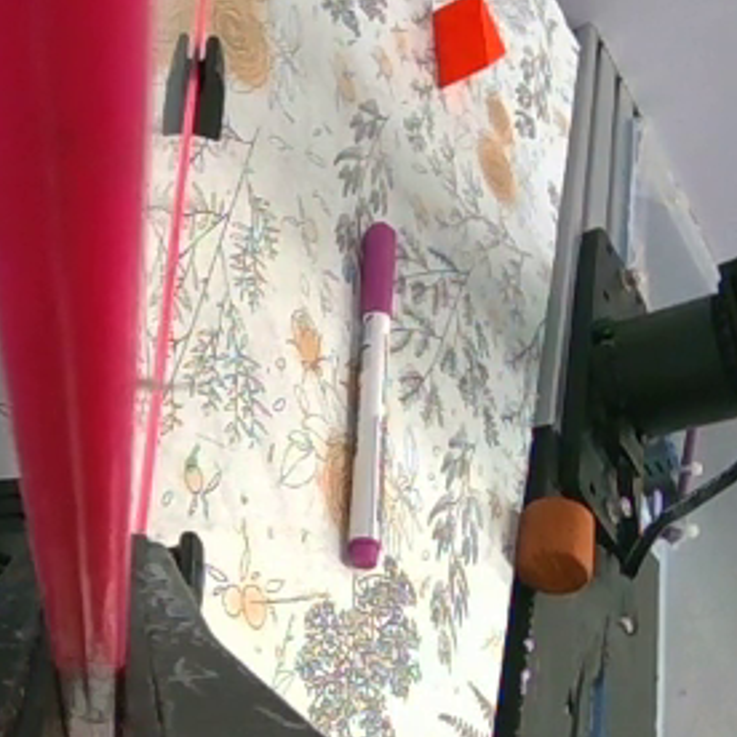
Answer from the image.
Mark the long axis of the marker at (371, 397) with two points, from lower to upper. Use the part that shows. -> (362, 568) and (380, 225)
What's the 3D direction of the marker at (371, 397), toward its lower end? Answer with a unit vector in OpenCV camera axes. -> (-0.04, 0.83, -0.55)
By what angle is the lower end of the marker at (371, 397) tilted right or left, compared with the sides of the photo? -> Left by 3°.
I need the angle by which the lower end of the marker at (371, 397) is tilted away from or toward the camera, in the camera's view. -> Toward by 33°.
